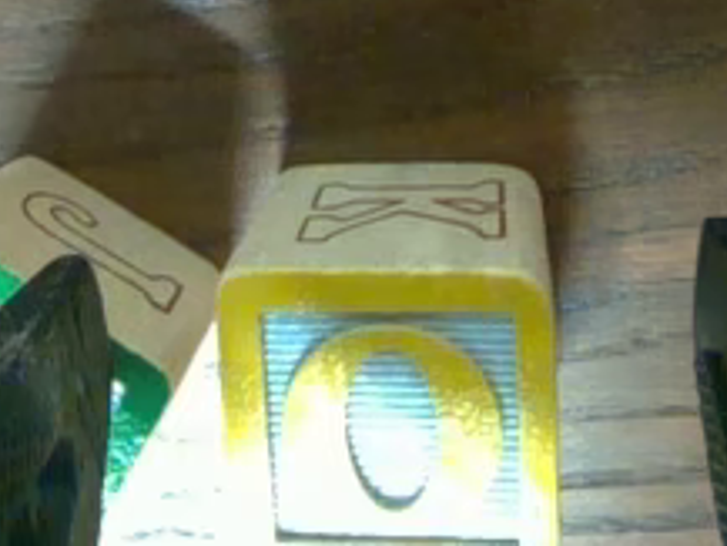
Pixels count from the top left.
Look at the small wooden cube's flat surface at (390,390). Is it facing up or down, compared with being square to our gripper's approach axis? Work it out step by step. Normal (right, down, forward): [-0.10, 0.41, -0.91]
Fingers: [0.01, -0.66, 0.75]
Result: up
